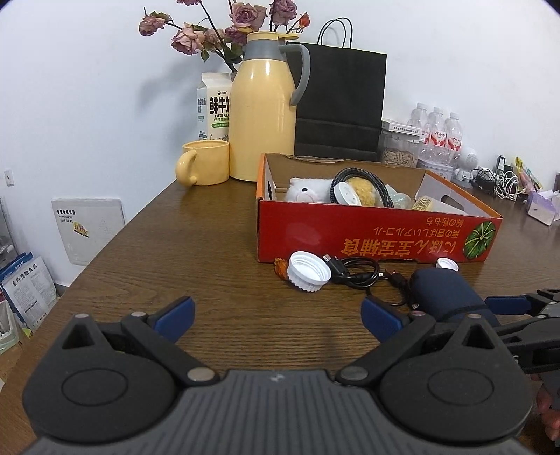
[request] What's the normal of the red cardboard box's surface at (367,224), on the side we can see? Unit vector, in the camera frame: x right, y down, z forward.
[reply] (0.04, 0.51, -0.86)
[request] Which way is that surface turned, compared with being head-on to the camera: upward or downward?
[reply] Down
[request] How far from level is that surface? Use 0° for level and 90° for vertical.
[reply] 87 deg
